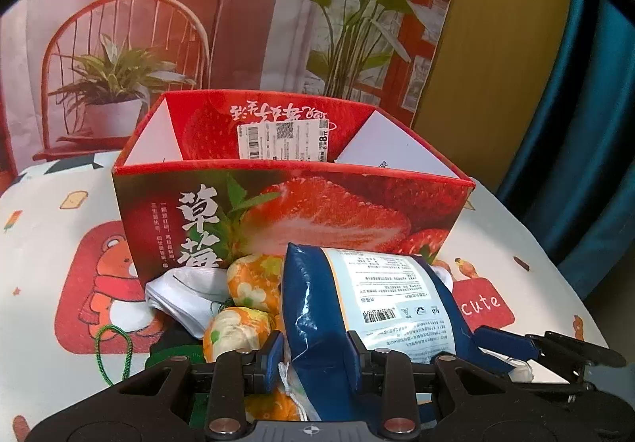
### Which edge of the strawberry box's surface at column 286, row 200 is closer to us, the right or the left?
The left edge.

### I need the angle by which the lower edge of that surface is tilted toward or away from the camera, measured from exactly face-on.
34 deg away from the camera.

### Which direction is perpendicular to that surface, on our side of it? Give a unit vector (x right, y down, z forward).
(0.27, 0.60, -0.75)

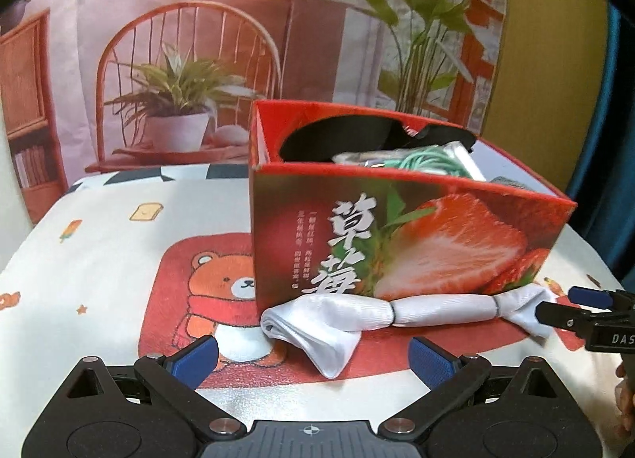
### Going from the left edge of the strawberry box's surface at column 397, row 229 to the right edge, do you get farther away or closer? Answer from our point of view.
Farther away.

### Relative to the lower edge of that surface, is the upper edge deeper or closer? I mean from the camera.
Closer.

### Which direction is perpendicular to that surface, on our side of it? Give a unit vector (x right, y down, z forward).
(0.17, 0.55, -0.82)

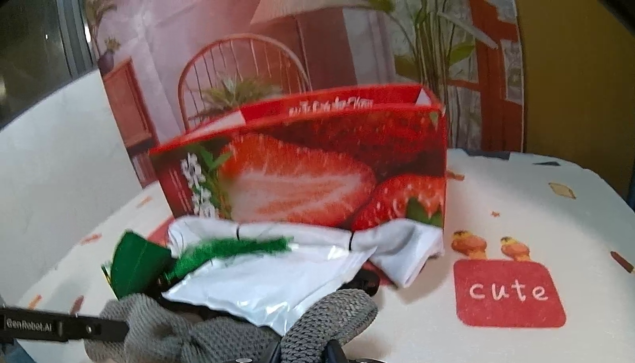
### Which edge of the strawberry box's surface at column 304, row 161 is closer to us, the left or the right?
The right edge.

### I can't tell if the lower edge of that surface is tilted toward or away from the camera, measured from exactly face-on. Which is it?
Away from the camera.

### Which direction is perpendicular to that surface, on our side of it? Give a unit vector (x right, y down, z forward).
(-0.28, 0.40, -0.88)

